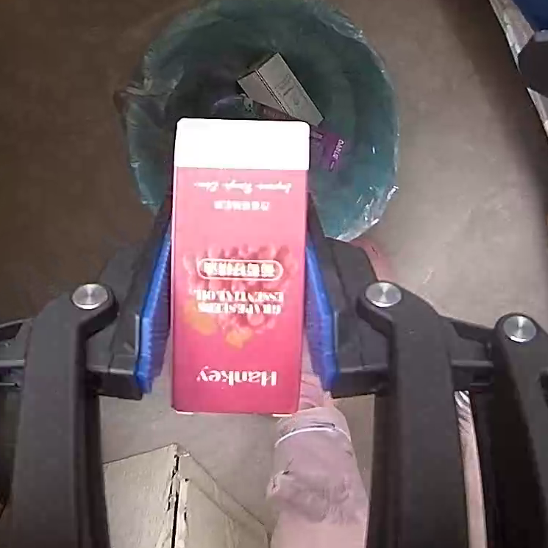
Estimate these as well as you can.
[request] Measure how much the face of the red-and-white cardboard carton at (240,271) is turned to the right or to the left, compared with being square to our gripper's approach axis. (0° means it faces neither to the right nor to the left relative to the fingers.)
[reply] left by 1 deg
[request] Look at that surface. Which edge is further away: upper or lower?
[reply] lower
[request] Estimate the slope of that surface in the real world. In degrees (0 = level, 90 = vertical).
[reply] 13 deg
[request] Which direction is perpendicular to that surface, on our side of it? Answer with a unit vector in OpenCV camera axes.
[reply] x=0.08, y=0.15, z=-0.99
